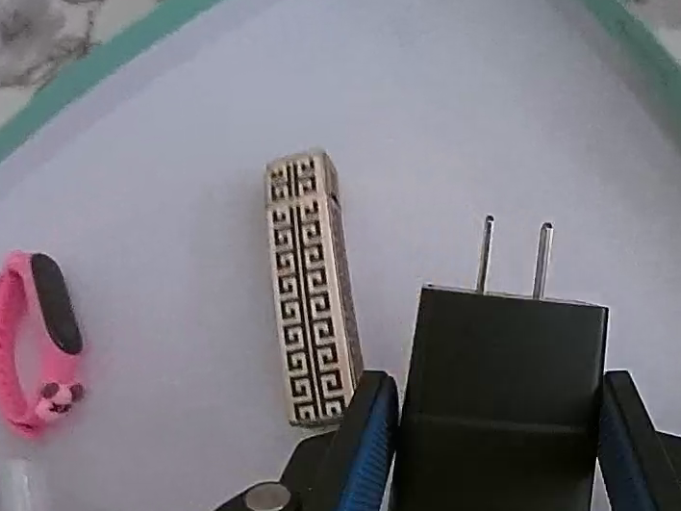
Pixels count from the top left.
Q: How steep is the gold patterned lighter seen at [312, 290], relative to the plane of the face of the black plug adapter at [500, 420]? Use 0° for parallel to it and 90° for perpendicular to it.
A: 6 deg
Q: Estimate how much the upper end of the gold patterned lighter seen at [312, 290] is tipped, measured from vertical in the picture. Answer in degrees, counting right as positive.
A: -6
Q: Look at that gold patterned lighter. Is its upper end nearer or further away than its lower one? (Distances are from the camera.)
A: further away
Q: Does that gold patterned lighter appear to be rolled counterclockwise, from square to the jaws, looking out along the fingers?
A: yes
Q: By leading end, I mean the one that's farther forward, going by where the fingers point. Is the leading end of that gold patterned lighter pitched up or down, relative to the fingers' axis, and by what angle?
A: 55 deg up
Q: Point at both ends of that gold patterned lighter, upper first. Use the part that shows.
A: [300, 151] and [331, 428]
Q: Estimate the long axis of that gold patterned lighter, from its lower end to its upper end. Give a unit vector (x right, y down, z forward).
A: (-0.11, -0.93, 0.34)
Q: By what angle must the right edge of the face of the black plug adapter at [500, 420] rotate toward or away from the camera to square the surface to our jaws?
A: turn it 4 deg toward the camera
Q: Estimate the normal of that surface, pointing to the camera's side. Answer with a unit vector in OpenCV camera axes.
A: (-0.16, -0.22, -0.96)
